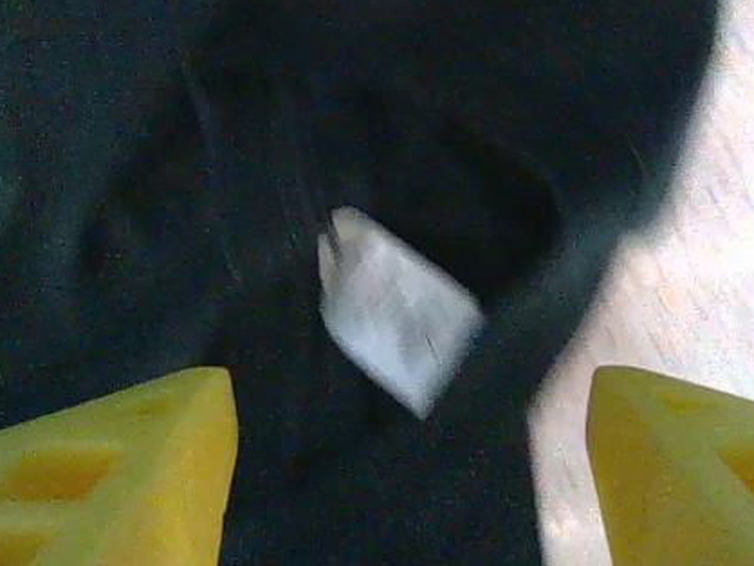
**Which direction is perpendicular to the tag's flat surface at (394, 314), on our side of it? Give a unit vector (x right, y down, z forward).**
x=-0.22, y=0.22, z=-0.95

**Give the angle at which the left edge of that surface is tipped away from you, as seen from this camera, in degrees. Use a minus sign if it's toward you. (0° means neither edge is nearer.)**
12

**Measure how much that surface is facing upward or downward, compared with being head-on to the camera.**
Down by 16 degrees

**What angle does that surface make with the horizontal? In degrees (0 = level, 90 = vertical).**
4 degrees

